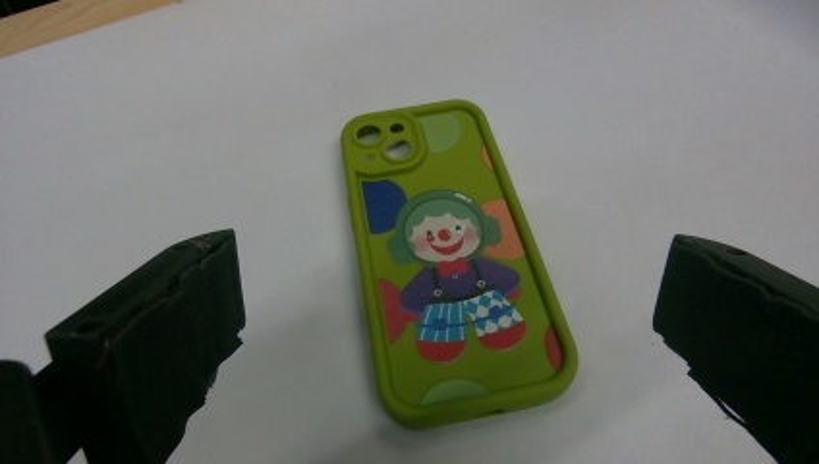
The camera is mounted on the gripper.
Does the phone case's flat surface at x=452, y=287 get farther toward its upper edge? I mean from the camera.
yes
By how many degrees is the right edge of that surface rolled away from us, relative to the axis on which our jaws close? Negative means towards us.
-2
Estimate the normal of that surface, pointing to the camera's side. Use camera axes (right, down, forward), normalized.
(-0.04, -0.49, -0.87)
